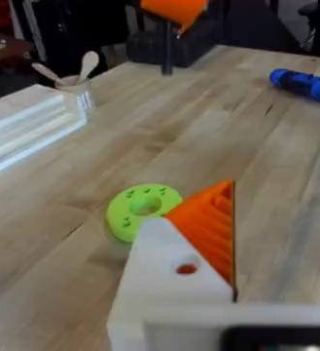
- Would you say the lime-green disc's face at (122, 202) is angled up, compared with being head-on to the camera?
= Yep
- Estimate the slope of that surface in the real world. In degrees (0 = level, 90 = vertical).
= 1 degree
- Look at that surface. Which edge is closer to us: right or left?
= Right
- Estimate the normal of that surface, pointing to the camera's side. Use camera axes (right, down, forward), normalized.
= x=-0.13, y=-0.81, z=-0.58
